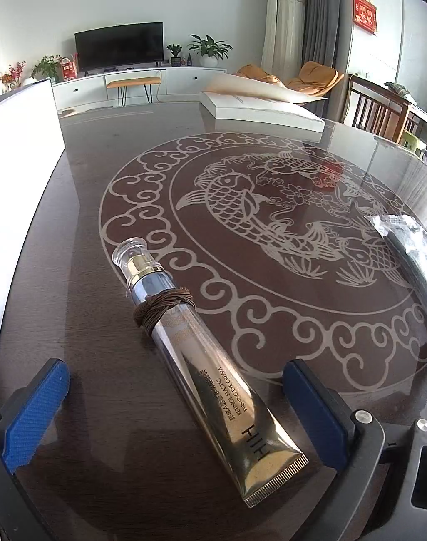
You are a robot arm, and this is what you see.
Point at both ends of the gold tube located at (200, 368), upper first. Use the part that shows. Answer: (123, 240) and (279, 490)
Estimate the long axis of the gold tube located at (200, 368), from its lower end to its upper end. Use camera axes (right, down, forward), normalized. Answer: [-0.55, -0.74, 0.39]
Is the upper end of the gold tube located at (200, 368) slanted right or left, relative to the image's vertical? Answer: Left
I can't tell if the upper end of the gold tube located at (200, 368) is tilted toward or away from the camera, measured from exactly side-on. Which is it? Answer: Away
